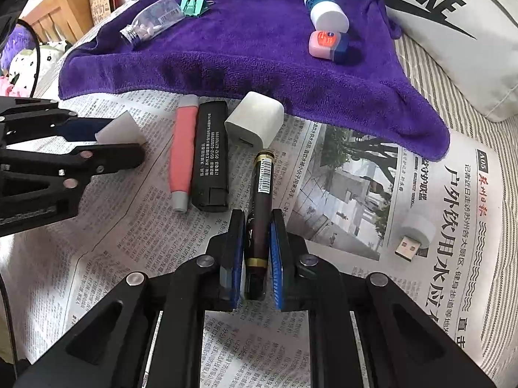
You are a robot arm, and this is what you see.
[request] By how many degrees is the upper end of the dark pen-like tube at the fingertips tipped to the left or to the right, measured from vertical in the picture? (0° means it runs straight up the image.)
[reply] Right by 4 degrees.
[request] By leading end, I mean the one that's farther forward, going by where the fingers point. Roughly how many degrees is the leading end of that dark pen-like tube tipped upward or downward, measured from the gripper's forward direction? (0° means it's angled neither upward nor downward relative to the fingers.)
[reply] Up by 40 degrees.
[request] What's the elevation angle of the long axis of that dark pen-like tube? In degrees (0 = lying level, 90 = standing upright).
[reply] 6 degrees.
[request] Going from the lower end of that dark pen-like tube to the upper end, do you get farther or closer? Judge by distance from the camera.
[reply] Farther.
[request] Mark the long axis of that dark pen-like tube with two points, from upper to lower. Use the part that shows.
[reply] (264, 150) and (253, 299)
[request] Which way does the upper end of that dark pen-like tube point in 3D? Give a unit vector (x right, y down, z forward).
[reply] [0.07, -0.89, 0.45]
